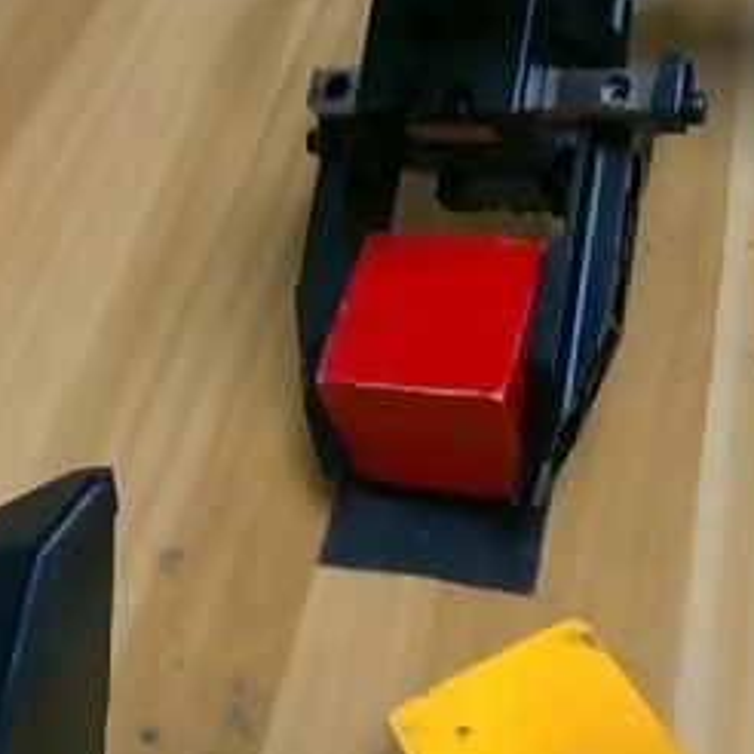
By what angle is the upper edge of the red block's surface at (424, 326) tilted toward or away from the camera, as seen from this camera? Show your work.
Normal (right, down, forward): (-0.18, -0.58, -0.79)
Result: 38° away from the camera
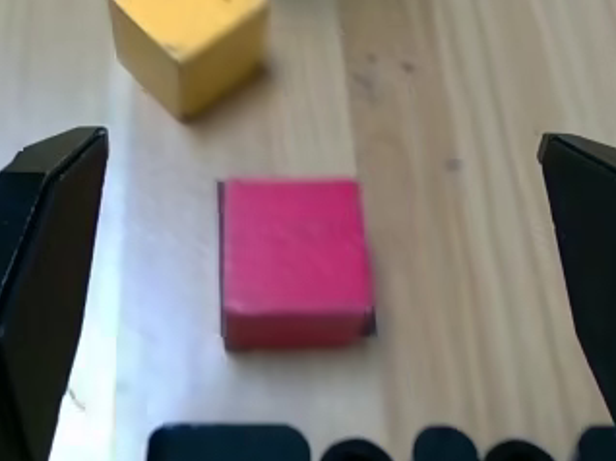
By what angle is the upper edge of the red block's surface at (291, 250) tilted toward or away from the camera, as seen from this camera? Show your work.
Normal (right, down, forward): (0.10, -0.34, -0.93)
Result: 19° away from the camera
